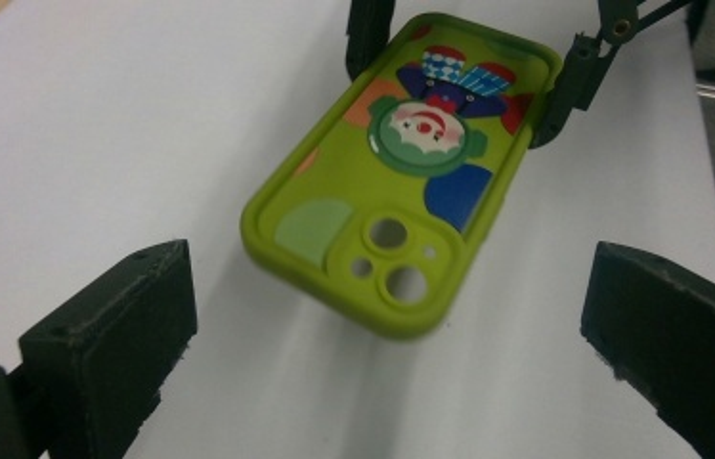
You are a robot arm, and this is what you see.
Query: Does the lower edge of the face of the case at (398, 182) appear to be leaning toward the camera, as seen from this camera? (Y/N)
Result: Y
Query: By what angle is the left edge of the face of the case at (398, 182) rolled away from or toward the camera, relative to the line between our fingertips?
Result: 0°
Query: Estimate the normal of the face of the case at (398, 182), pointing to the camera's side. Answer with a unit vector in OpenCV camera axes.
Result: (0.00, -0.52, -0.86)
